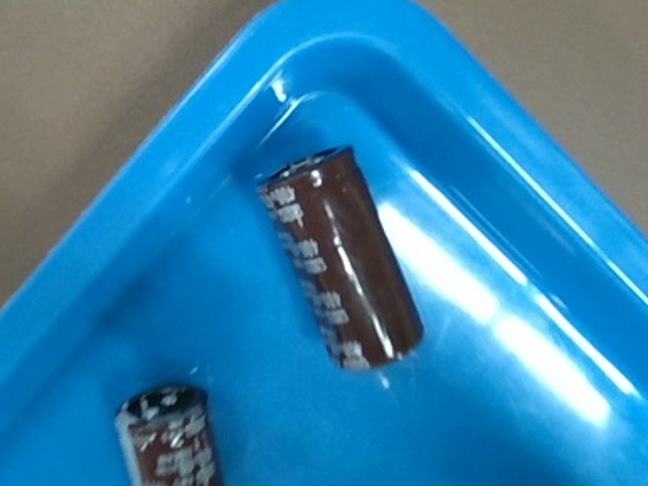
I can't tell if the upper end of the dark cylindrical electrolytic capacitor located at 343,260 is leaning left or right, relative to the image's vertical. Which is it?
Left

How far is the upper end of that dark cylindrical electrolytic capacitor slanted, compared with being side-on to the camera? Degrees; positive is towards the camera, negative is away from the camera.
16

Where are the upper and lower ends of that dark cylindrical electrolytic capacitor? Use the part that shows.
305,157 and 382,363

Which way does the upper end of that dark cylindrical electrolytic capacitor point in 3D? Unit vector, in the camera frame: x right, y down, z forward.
x=-0.34, y=-0.91, z=-0.23

